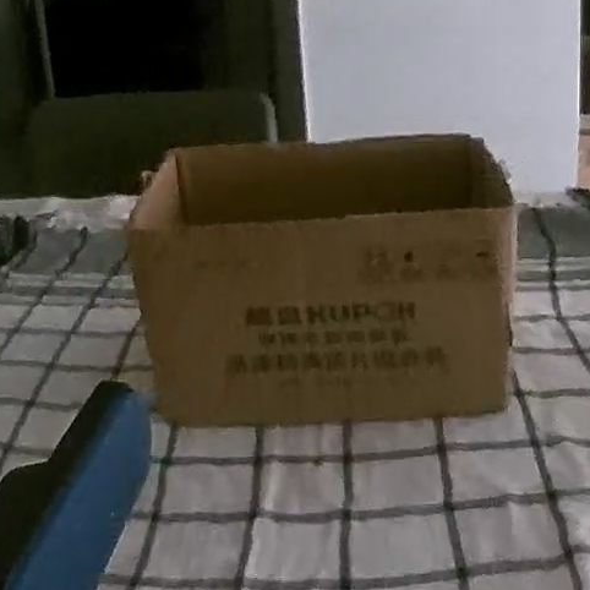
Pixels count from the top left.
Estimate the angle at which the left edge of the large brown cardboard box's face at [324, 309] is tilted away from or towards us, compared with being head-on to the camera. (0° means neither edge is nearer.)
away by 2 degrees

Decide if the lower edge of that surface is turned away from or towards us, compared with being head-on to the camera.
away

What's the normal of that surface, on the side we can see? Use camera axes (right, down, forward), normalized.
x=-0.06, y=0.51, z=-0.86

